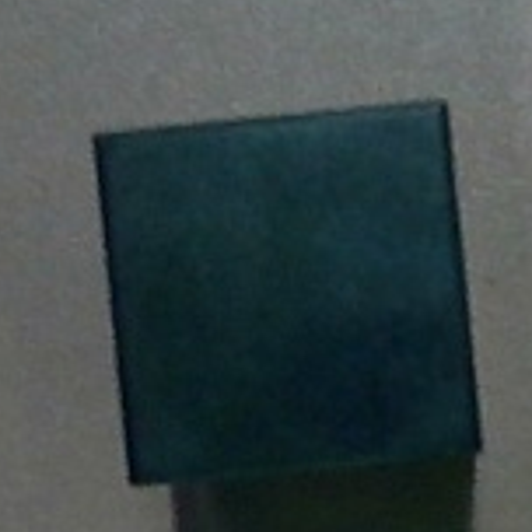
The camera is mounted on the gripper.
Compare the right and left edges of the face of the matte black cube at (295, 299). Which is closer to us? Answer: right
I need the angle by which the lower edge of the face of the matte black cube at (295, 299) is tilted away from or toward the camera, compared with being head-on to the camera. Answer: 1 deg toward
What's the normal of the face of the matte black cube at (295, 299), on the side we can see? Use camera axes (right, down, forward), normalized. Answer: [-0.16, -0.05, -0.99]
